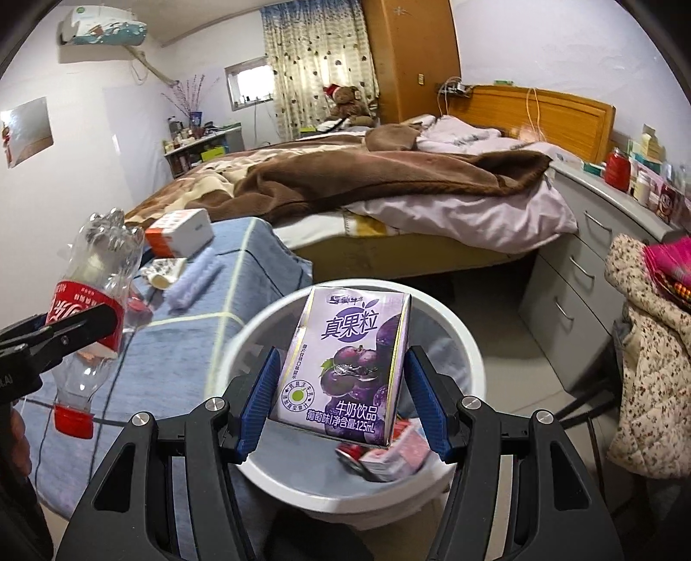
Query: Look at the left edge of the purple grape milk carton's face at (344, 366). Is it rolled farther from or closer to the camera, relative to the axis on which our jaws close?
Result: farther
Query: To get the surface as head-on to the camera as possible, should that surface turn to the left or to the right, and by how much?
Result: turn it 11 deg right
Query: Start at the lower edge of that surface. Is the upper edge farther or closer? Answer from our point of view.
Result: farther
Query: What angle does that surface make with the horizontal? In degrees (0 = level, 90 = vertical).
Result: 12 deg
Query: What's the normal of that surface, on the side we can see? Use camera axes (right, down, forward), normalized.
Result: [-0.18, -0.63, -0.75]
